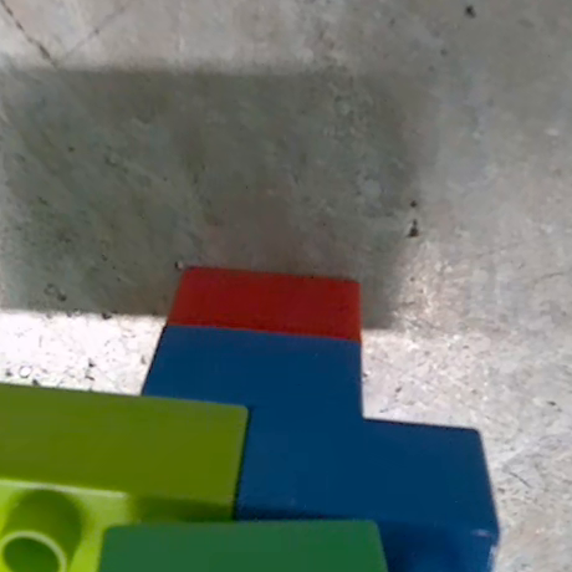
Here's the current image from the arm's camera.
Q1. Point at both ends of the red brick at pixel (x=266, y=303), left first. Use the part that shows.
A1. (x=168, y=294) and (x=364, y=311)

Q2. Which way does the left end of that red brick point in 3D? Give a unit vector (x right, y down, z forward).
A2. x=-1.00, y=-0.08, z=-0.01

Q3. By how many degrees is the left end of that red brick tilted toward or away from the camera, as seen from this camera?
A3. 1 degree away

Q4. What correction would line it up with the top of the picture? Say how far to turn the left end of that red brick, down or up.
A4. turn it 5 degrees down

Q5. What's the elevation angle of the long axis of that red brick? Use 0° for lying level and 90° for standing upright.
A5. 3 degrees

